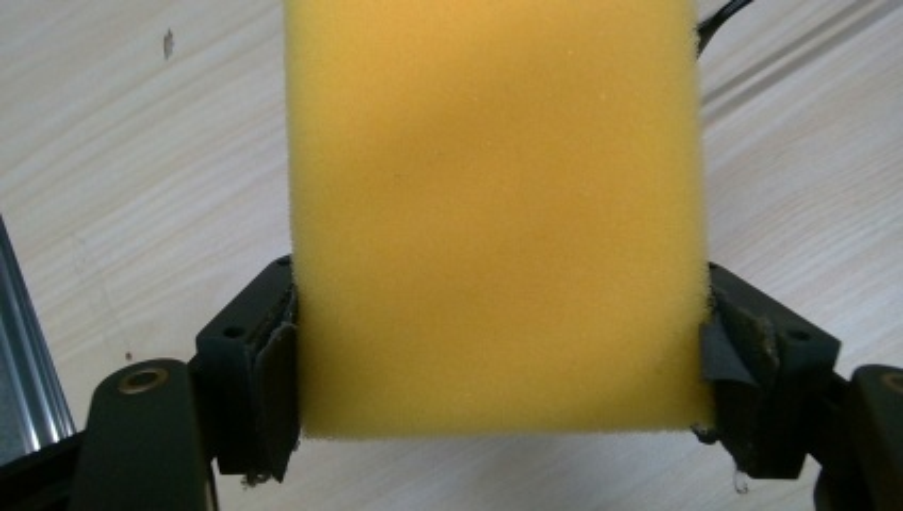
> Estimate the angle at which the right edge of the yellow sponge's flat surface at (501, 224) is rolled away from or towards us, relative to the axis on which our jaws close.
2 deg towards
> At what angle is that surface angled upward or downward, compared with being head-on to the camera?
6 deg up
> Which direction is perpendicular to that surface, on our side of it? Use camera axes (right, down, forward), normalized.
[-0.03, -0.03, -1.00]
